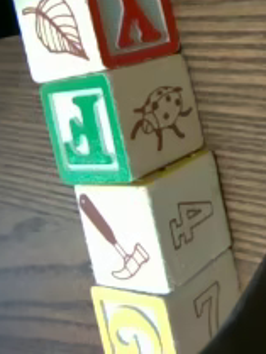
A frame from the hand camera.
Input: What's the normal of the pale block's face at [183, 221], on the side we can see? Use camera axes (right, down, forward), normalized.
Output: [0.64, 0.05, -0.77]
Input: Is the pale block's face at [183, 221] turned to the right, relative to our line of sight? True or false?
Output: True.
